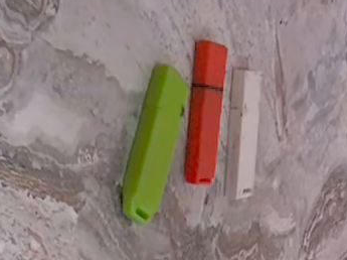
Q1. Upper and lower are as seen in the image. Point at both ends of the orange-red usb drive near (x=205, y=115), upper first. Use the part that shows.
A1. (x=213, y=41) and (x=198, y=184)

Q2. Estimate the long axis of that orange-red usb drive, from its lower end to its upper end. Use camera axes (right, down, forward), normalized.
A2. x=0.12, y=-0.99, z=0.03

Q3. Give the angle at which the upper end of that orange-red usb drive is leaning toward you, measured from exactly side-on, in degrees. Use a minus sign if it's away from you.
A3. -3

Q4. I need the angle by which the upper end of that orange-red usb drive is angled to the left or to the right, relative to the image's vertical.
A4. 6° to the right

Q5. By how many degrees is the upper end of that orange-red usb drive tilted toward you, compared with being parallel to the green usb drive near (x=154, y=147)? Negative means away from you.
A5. 17

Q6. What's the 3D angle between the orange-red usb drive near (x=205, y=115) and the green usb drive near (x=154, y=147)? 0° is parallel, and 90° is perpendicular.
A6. 20°

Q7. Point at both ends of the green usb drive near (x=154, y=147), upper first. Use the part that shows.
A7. (x=174, y=68) and (x=135, y=220)

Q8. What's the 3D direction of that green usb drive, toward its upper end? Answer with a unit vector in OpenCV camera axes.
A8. x=0.28, y=-0.90, z=0.32

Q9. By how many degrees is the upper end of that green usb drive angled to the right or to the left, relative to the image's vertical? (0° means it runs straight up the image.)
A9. 14° to the right

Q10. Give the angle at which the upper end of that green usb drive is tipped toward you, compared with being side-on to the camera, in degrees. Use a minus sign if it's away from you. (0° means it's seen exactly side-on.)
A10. -17

